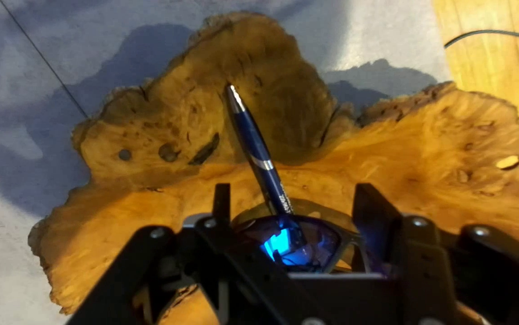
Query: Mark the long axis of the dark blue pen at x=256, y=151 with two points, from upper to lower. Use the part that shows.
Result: x=228, y=85 and x=284, y=216
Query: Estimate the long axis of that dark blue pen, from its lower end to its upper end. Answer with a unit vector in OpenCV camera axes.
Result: (-0.33, -0.79, -0.52)
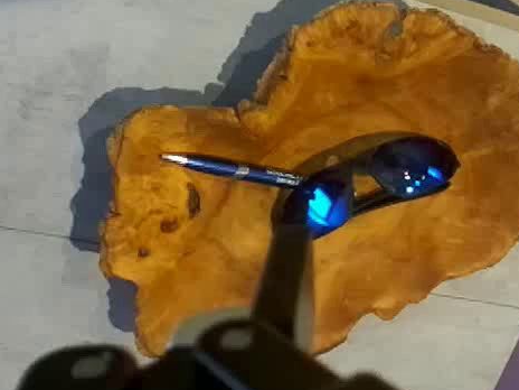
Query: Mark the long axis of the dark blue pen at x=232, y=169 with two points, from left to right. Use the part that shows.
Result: x=160, y=156 and x=302, y=182
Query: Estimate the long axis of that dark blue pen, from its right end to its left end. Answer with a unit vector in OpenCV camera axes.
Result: (-0.85, -0.15, -0.51)
